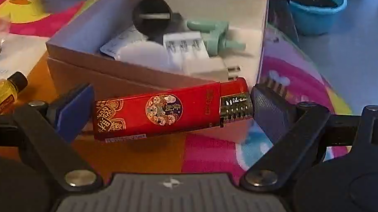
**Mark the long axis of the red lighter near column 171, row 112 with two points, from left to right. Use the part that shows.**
column 92, row 125 and column 250, row 96

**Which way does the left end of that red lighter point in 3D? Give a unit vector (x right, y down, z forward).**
(-0.98, 0.19, -0.05)

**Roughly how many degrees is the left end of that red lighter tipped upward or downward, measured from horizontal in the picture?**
10° down.

